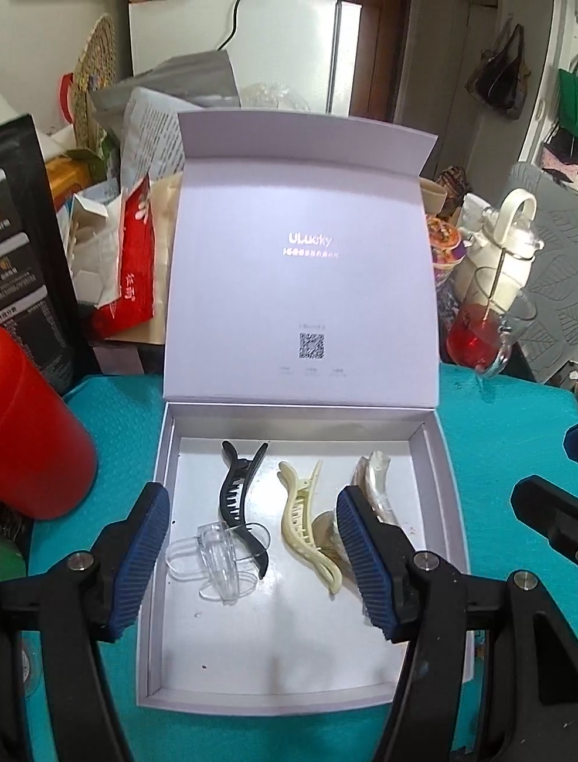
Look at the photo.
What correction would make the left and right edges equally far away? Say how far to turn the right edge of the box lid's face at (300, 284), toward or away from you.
turn it toward me by 8 degrees
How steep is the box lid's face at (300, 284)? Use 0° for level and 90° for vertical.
32 degrees
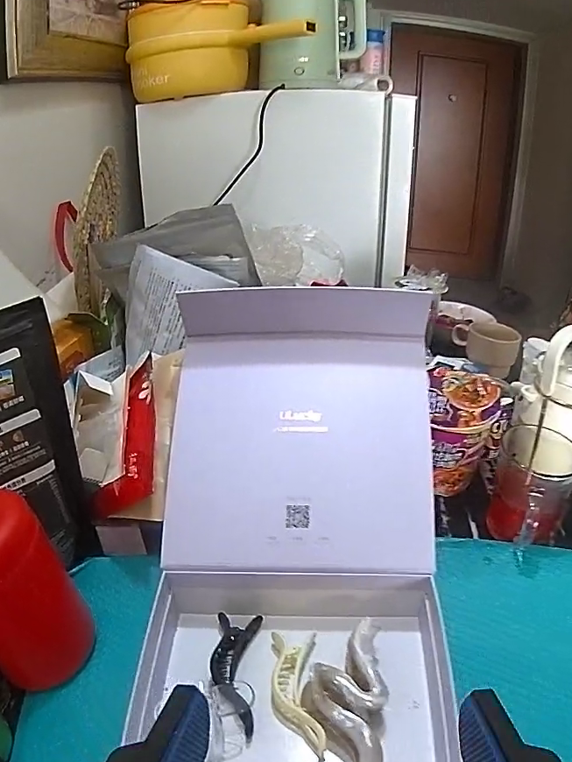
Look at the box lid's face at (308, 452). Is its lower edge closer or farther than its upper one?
closer
